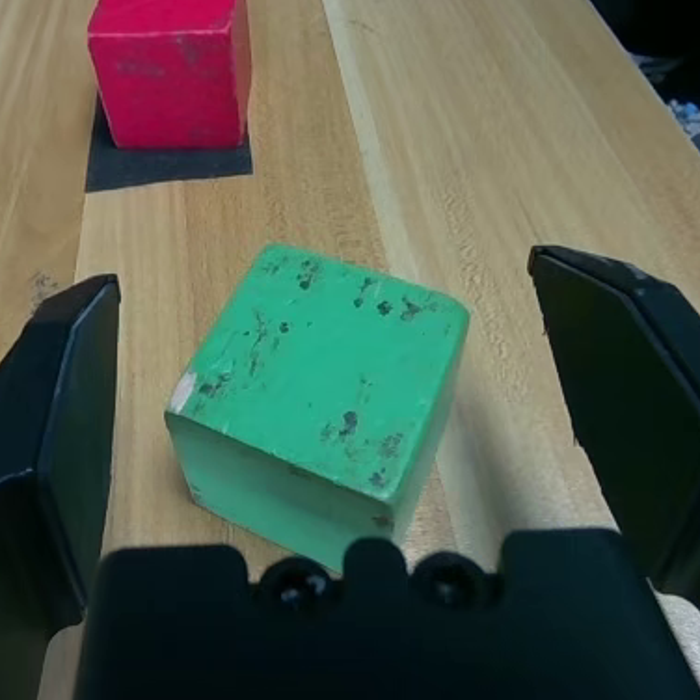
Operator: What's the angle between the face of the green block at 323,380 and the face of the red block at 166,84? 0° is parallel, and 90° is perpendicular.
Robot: 90 degrees
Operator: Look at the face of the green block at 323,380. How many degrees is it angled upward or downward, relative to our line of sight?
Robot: 32 degrees upward
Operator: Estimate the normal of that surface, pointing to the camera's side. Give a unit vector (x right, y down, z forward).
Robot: x=0.02, y=-0.57, z=-0.82
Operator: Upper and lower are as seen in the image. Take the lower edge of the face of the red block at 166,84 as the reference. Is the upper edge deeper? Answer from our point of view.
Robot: No
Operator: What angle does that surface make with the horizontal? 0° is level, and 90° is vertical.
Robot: 90 degrees
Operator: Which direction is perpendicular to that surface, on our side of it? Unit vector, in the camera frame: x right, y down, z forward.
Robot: x=0.02, y=0.83, z=-0.56
